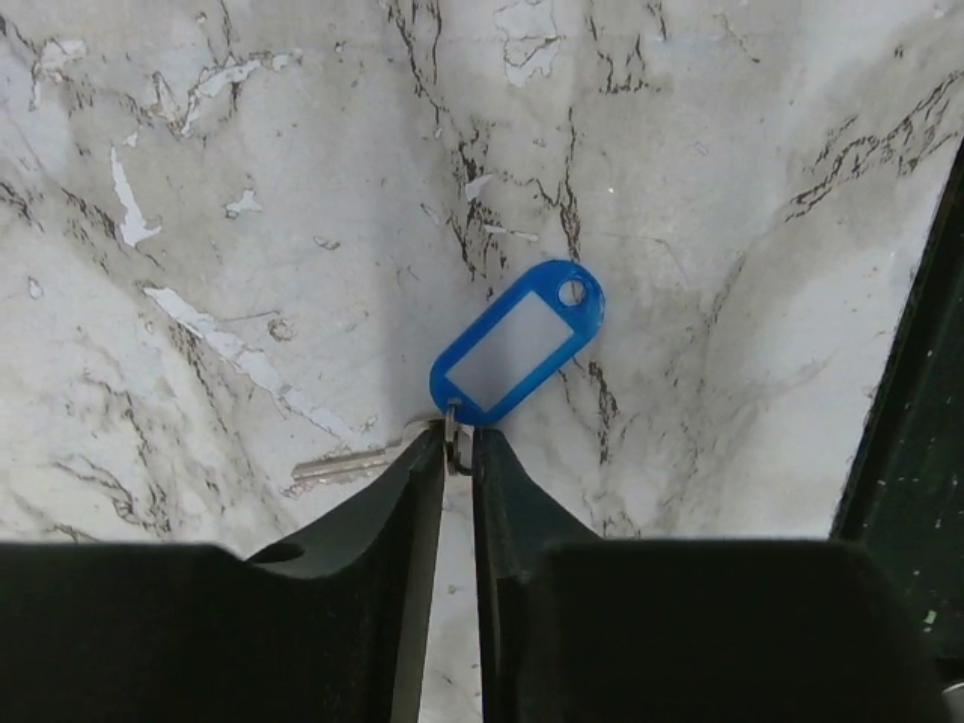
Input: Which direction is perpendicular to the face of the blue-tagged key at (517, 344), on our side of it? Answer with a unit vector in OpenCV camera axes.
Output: (-0.05, 0.42, -0.91)
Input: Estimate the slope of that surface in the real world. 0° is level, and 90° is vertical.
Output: 2 degrees
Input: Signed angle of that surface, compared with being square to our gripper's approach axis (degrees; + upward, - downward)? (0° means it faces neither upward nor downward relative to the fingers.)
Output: 24
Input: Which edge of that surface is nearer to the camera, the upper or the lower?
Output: upper
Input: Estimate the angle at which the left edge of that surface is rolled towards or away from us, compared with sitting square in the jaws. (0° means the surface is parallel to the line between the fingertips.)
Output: away by 3 degrees
